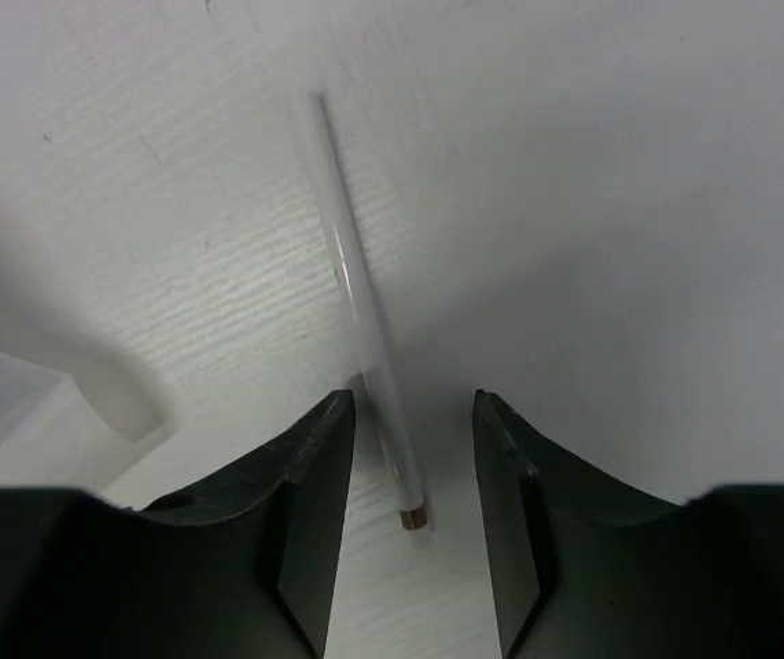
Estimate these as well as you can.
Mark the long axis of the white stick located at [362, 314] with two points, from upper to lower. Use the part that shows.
[303, 93] and [420, 527]

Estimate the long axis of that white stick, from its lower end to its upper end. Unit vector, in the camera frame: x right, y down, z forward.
x=-0.25, y=-0.96, z=-0.14

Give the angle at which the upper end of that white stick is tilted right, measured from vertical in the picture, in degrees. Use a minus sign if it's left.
-15

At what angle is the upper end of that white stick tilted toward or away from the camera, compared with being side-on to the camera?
7° toward

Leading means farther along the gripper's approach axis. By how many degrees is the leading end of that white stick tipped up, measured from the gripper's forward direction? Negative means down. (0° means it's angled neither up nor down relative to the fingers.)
50

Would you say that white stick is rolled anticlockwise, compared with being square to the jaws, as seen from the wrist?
yes

